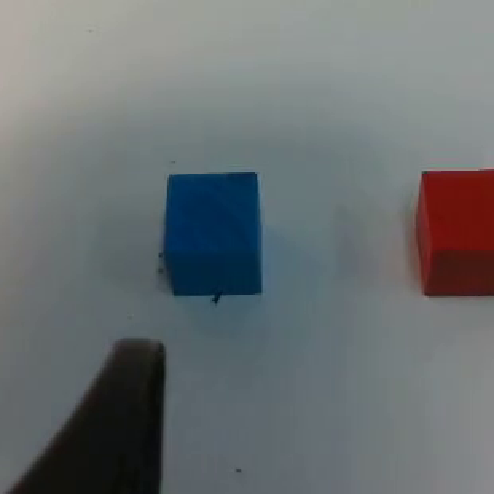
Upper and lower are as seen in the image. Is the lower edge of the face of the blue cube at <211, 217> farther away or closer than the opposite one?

Closer.

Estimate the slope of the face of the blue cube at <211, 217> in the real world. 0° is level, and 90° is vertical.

1 degree.

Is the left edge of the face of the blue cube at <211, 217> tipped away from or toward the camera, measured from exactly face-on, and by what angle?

7 degrees away from the camera.

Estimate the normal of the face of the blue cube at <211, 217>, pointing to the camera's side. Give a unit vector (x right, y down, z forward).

x=-0.07, y=-0.52, z=-0.85

